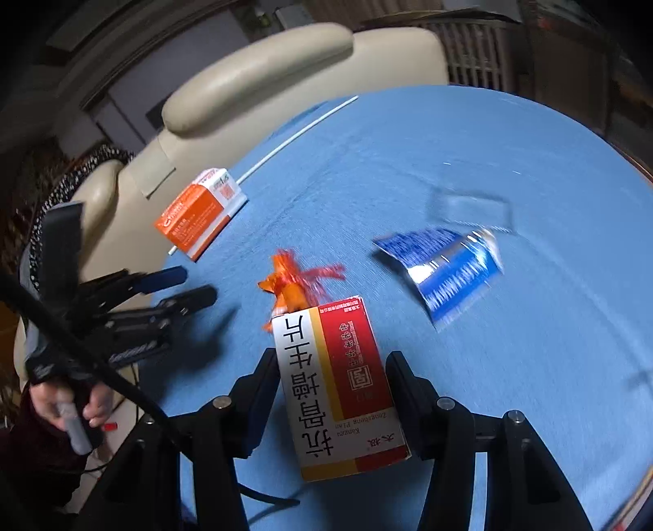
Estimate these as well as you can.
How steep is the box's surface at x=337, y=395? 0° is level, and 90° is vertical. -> 18°
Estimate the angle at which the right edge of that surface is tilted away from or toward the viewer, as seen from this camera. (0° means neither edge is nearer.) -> 2° toward the viewer
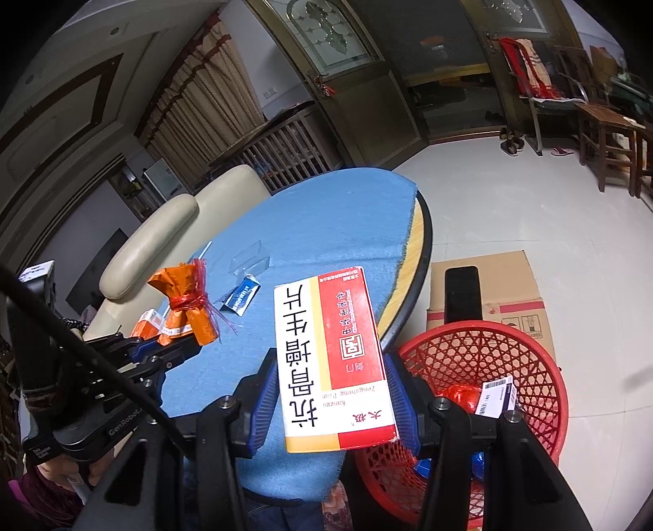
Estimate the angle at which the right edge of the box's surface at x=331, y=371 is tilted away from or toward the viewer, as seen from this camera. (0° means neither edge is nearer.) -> 12° toward the viewer
